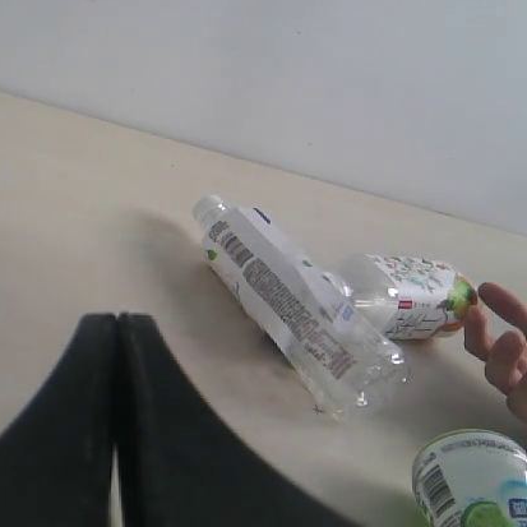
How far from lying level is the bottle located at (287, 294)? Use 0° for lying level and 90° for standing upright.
0°
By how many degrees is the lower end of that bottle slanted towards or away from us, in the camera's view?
towards by 27°
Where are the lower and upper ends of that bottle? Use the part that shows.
(381, 406) and (204, 196)
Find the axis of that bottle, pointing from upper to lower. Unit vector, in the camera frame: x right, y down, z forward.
x=0.55, y=0.67, z=-0.49
